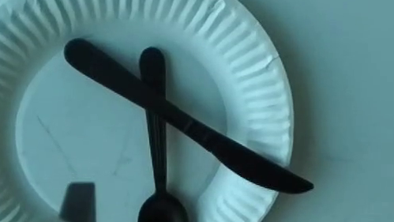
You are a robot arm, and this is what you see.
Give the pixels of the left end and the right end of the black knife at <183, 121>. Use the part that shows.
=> <65, 44> and <304, 201>
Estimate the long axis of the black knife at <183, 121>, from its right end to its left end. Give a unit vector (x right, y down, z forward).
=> (-0.81, -0.54, -0.24)
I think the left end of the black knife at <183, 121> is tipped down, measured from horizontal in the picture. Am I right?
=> no
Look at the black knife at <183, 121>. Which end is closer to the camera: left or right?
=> the left end
